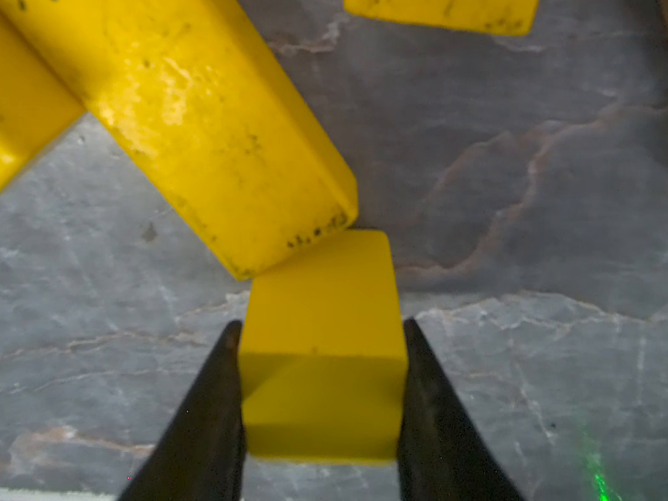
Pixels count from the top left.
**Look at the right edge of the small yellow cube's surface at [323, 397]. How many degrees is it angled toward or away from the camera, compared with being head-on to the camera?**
2° toward the camera

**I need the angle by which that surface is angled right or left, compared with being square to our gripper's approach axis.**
1° left

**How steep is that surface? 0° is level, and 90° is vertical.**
5°

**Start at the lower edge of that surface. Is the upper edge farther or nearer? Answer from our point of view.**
nearer

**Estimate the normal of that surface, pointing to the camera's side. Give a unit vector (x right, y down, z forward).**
x=0.01, y=0.59, z=-0.81

